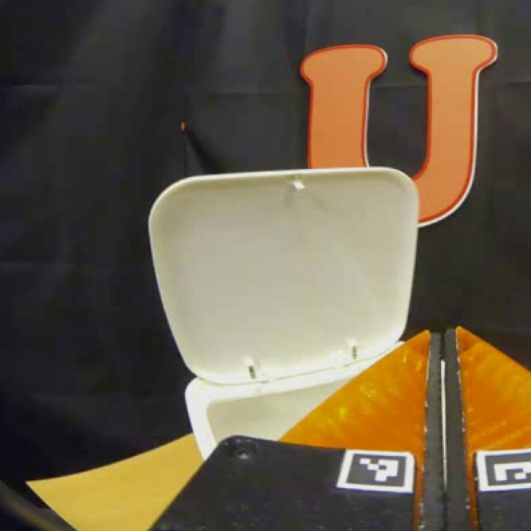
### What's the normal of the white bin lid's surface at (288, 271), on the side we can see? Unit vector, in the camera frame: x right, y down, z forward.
[0.33, 0.39, -0.86]

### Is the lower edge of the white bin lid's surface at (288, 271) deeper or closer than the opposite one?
Deeper.

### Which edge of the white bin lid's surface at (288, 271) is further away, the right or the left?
The right edge.

